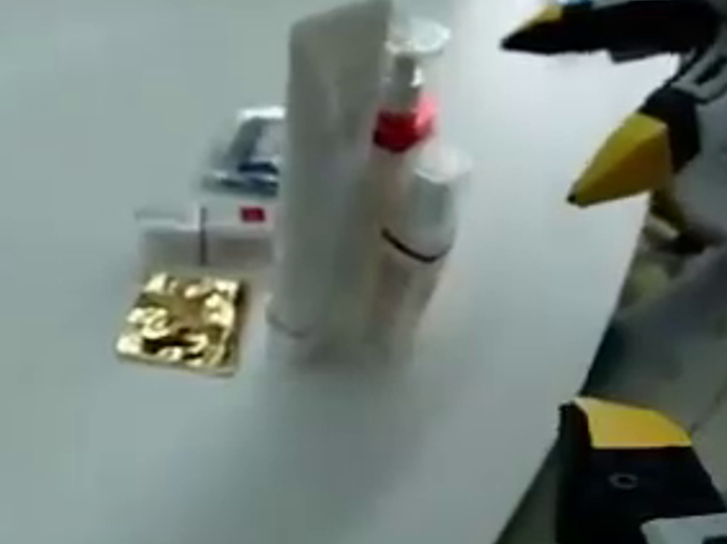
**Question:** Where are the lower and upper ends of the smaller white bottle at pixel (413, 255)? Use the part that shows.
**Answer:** (379, 358) and (443, 150)

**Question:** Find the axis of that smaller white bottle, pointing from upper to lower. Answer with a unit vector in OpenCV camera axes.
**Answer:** (-0.17, 0.70, 0.70)

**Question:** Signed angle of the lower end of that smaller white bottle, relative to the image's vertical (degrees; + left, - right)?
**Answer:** 17

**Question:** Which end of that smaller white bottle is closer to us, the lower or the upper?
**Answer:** The upper end

